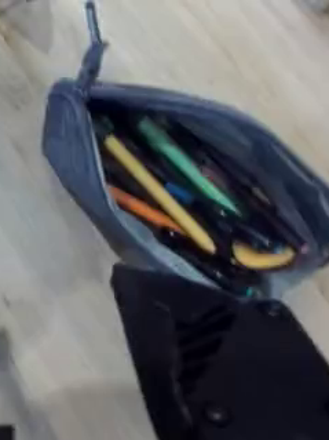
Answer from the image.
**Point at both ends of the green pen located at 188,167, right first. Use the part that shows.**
238,216 and 140,121

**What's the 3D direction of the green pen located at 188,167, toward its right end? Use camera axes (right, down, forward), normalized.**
(0.69, 0.73, 0.01)

